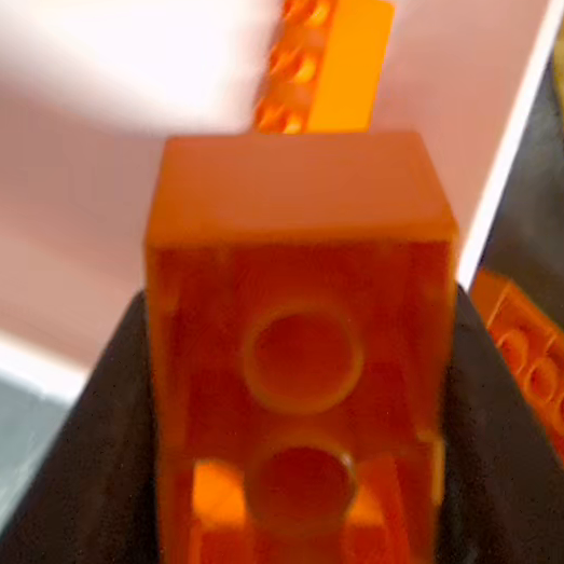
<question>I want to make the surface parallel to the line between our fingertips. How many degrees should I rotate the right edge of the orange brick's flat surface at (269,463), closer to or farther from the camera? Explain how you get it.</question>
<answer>Normal (right, down, forward): (0.04, 0.53, -0.85)
Line between the fingertips: (1.00, 0.00, -0.01)
Result: Turn it 3 degrees closer to the camera</answer>
